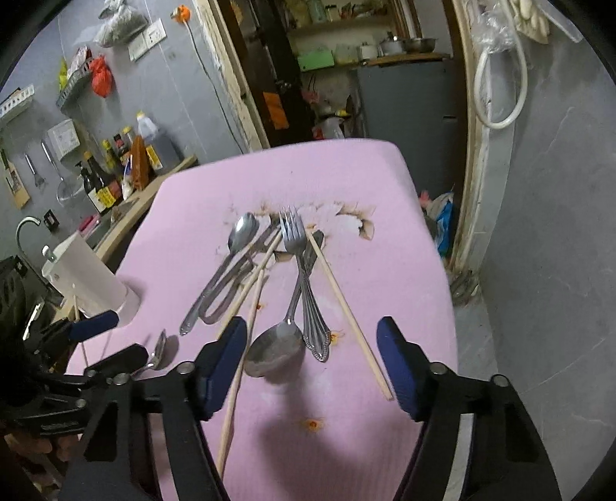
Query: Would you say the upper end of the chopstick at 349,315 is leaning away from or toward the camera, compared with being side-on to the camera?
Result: away
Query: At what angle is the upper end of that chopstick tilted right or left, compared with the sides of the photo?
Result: left by 26 deg
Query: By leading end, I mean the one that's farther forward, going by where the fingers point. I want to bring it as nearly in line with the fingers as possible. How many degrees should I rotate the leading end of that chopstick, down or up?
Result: turn it down by 26 deg
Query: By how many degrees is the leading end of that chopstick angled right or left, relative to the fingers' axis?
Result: left by 18 deg
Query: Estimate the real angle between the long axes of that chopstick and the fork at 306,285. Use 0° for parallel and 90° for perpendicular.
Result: 7 deg
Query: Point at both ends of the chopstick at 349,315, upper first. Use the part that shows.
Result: 307,230 and 390,400
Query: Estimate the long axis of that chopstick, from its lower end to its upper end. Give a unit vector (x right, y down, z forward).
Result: x=-0.27, y=-0.59, z=0.76
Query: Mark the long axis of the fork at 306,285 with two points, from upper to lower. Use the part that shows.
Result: 289,207 and 322,362
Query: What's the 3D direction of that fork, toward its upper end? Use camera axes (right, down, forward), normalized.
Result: x=-0.16, y=-0.61, z=0.78
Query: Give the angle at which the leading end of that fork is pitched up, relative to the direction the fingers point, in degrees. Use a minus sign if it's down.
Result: 26
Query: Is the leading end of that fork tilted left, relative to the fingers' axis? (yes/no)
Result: yes
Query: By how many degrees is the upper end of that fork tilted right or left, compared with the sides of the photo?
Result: left by 12 deg
